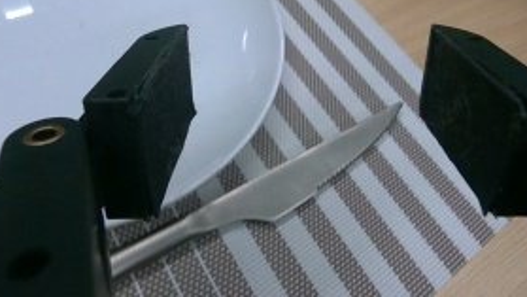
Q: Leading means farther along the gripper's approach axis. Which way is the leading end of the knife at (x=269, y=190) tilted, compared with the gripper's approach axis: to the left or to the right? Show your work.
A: Ends: right (x=409, y=117); left (x=111, y=272)
Axis, left to right (right, down, forward): (0.87, -0.40, 0.30)
Fingers: (0.04, -0.47, 0.88)
Result: Right.
